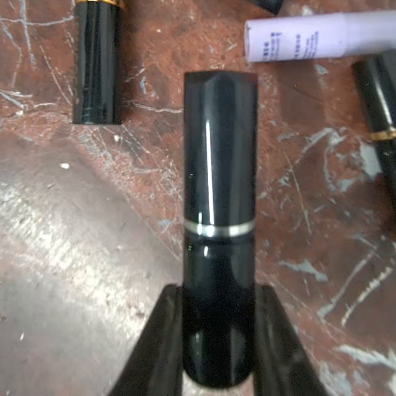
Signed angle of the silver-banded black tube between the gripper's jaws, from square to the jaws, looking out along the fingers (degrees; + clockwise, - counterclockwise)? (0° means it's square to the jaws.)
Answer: 1
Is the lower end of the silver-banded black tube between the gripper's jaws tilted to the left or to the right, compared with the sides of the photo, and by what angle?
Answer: Left by 1 degree.
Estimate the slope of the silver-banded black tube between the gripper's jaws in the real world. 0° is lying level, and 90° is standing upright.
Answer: 3 degrees.
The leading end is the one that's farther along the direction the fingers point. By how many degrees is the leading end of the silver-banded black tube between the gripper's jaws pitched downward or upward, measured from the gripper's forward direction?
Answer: Up by 63 degrees.
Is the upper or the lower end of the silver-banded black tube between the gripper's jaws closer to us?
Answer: Upper.
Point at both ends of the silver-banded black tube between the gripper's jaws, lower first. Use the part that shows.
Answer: (x=216, y=387) and (x=221, y=71)
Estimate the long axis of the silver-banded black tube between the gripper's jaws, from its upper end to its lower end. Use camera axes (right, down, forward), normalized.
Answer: x=-0.01, y=0.97, z=0.23
